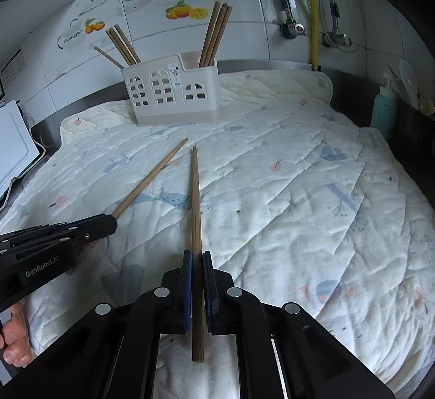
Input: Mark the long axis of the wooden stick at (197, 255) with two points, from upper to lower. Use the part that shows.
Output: (194, 146) and (199, 362)
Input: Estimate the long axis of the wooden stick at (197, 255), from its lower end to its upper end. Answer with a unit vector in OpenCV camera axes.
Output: (-0.10, -0.65, 0.75)
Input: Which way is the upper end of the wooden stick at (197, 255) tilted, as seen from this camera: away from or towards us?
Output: away
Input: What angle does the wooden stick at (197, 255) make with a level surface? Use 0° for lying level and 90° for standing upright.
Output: 2 deg
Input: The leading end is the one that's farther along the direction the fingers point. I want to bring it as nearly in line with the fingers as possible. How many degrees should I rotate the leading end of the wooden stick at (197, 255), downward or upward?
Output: turn it 29 deg down
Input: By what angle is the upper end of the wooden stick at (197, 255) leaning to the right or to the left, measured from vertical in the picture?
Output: 1 deg left
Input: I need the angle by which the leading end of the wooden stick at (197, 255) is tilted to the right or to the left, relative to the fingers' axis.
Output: 1 deg left
